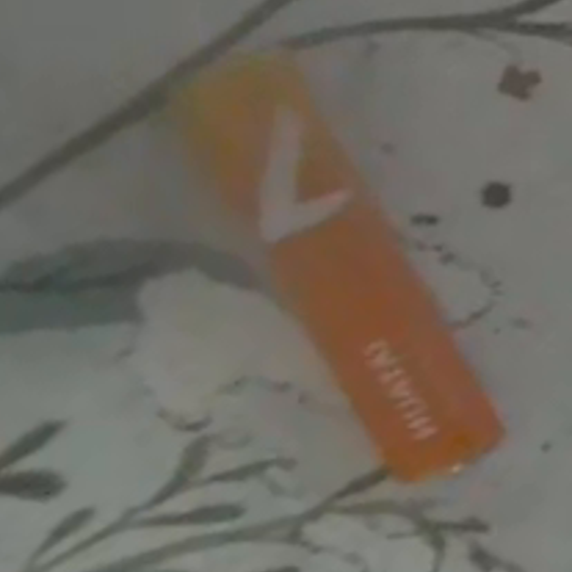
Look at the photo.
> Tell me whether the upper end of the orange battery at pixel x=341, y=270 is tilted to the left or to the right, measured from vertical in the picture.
left
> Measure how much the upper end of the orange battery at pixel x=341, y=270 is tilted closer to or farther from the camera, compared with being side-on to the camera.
3° farther
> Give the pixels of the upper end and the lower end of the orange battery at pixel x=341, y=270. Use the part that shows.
x=219, y=62 and x=456, y=467
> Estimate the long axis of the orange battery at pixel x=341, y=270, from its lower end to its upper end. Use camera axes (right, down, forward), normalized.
(-0.44, -0.90, 0.05)
